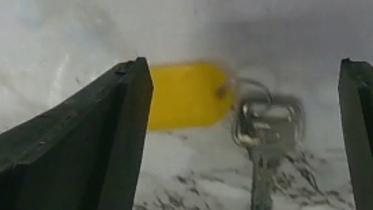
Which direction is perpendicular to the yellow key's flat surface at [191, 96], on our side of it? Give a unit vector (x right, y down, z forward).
[-0.20, 0.36, -0.91]

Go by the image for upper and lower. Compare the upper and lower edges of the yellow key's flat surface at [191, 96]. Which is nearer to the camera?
the upper edge

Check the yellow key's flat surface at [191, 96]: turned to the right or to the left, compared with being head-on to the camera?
to the left

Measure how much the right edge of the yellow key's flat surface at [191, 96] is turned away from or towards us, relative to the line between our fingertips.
towards us by 4 deg

